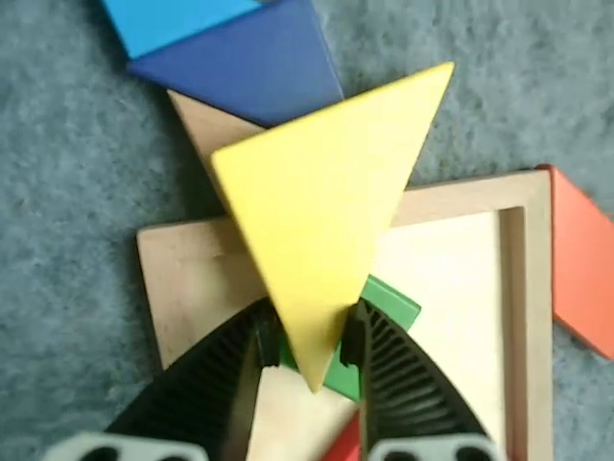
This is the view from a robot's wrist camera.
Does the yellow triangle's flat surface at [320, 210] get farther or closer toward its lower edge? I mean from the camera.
Farther
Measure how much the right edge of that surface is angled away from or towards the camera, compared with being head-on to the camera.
Away from the camera by 17 degrees
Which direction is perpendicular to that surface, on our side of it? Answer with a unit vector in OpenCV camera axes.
x=0.26, y=0.23, z=-0.94
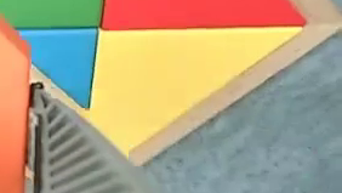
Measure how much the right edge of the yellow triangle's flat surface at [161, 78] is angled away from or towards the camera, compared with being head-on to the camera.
Away from the camera by 21 degrees
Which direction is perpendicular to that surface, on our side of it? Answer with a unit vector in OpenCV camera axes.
x=0.31, y=0.55, z=-0.77
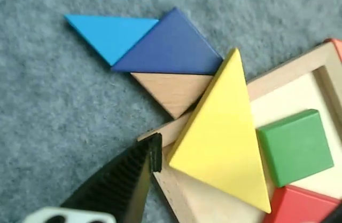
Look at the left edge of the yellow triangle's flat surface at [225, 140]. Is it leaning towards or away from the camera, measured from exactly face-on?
Towards the camera
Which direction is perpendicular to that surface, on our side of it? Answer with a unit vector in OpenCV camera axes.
x=0.07, y=0.23, z=-0.97
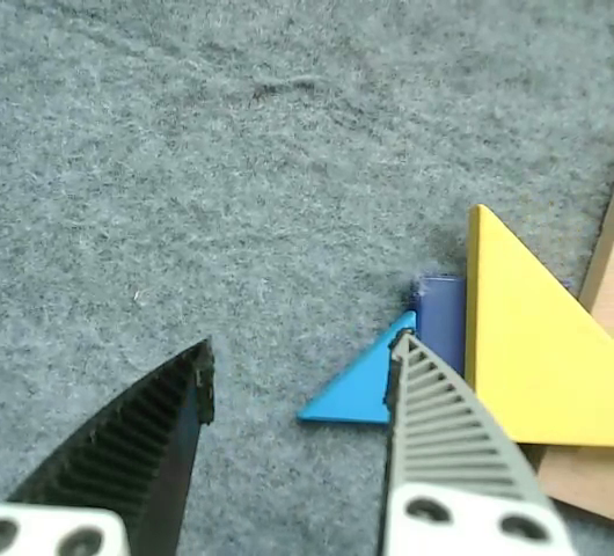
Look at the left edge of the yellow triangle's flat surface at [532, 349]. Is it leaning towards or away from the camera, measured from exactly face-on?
Towards the camera
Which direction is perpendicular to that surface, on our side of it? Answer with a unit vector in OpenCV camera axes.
x=0.11, y=-0.07, z=-0.99
